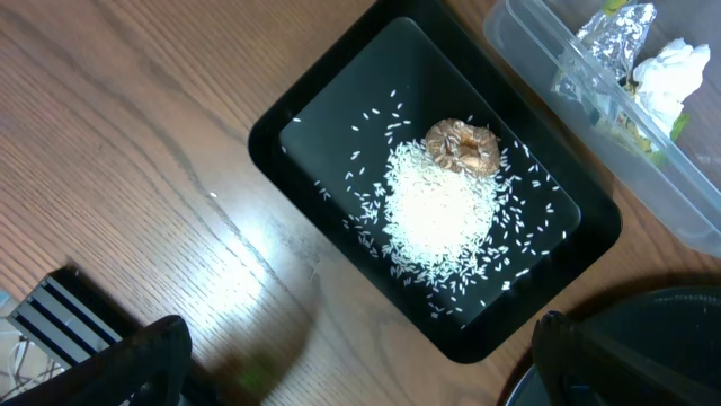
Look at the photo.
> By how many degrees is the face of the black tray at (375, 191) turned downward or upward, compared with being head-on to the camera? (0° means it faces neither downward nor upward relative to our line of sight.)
down by 6 deg
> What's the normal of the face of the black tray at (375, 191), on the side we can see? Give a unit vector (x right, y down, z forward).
(0.00, 0.14, -0.99)
